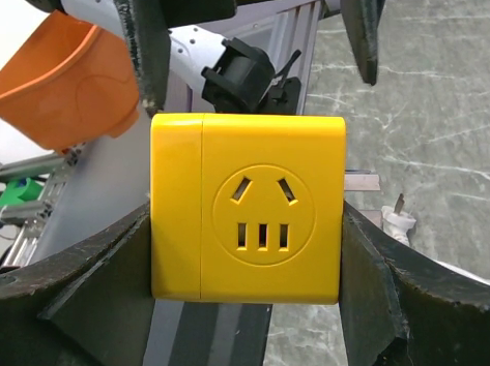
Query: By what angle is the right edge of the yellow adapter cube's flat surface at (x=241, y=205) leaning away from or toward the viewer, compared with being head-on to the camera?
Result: 2 deg toward the viewer
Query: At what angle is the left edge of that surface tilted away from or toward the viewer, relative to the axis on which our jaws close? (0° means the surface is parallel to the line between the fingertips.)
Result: 1 deg toward the viewer
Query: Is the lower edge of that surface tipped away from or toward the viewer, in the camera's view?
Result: away from the viewer
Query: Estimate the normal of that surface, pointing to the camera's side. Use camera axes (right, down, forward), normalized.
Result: [-0.04, 0.12, -0.99]
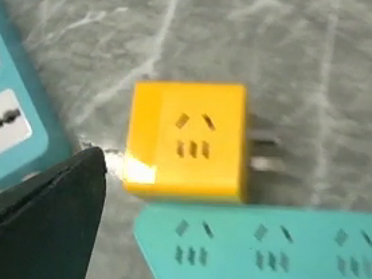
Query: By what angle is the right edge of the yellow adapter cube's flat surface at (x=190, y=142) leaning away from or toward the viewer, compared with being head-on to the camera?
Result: 10 deg toward the viewer
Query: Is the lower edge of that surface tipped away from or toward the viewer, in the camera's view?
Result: toward the viewer
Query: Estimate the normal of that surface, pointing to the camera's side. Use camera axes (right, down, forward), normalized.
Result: [-0.18, -0.20, -0.96]
